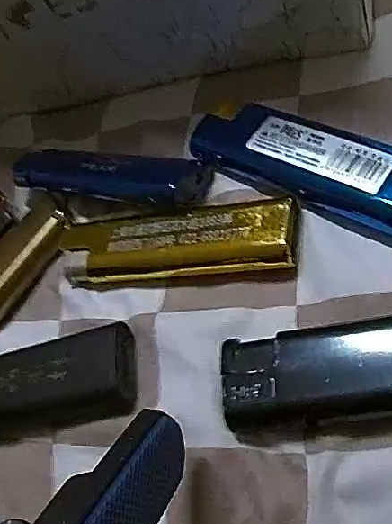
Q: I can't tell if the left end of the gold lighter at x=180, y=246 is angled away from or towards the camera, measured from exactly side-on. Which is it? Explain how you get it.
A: Ends: left x=62, y=264; right x=299, y=230
Axis, right to left (right, down, forward): [-0.90, 0.11, 0.43]
Result: away
